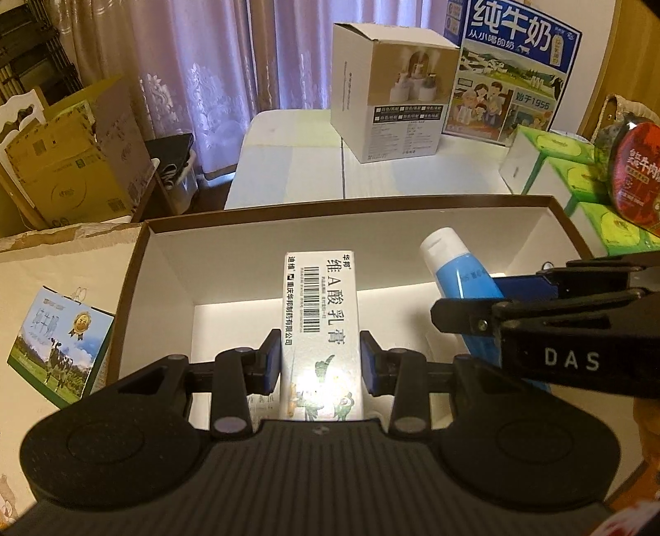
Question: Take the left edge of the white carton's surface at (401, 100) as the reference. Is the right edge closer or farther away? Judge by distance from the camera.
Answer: farther away

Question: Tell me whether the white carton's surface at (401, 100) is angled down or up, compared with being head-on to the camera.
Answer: down

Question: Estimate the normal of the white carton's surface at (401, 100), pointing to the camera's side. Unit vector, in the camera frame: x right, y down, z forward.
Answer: [0.30, 0.79, -0.54]

